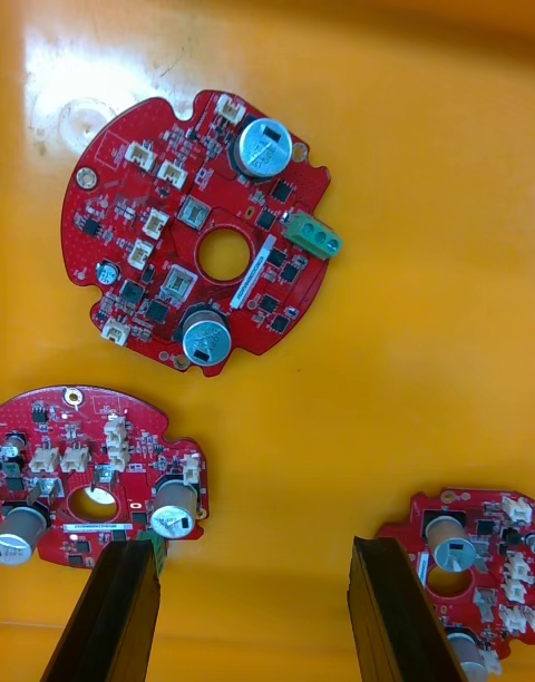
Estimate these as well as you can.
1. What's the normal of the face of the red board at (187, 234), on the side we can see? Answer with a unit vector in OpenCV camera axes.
[0.20, 0.32, -0.93]
